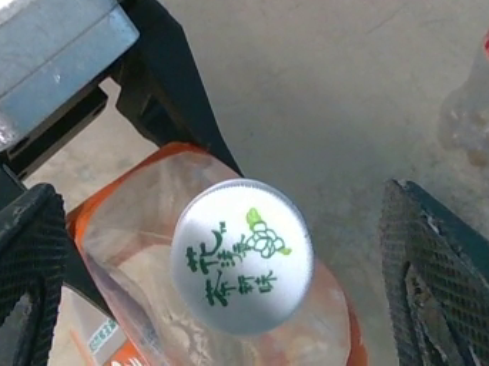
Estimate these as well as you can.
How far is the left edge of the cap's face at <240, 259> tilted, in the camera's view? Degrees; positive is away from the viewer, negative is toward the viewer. -3
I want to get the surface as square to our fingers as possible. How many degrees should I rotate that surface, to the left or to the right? Turn it 3 degrees to the left
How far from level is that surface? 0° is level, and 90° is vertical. 27 degrees
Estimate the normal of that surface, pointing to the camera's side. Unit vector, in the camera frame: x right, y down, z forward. x=0.06, y=0.02, z=-1.00
